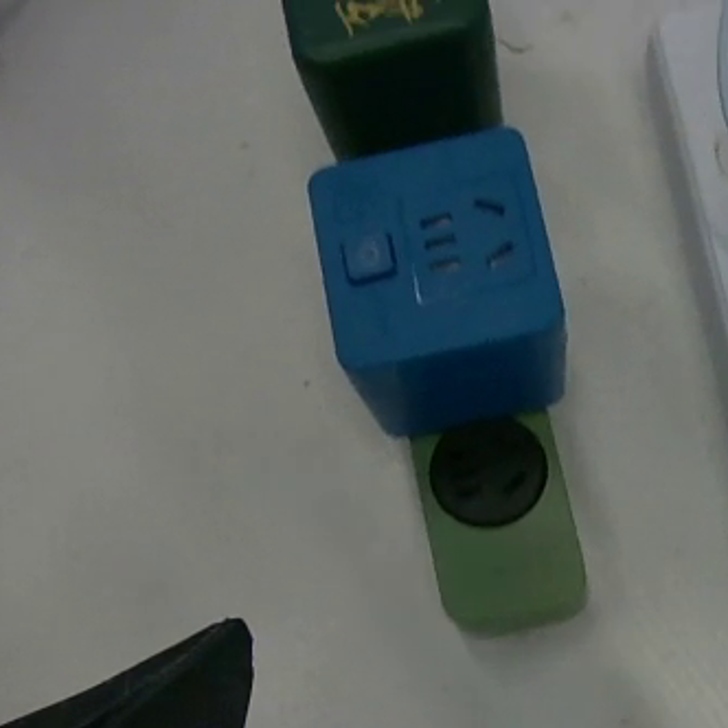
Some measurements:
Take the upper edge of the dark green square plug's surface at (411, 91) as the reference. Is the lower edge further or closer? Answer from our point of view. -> further
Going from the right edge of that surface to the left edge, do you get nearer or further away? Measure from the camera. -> nearer
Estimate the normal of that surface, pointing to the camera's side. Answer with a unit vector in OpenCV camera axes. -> (0.18, 0.88, -0.45)
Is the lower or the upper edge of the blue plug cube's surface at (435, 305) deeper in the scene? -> the upper edge
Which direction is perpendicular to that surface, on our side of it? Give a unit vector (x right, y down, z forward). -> (-0.22, -0.37, -0.90)
